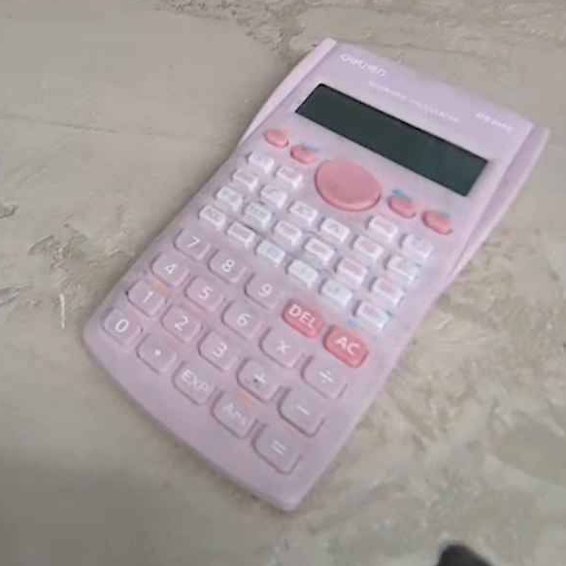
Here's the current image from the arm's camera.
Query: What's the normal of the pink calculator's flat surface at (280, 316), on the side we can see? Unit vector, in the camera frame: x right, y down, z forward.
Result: x=0.10, y=-0.54, z=-0.84
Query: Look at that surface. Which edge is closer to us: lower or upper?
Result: Lower
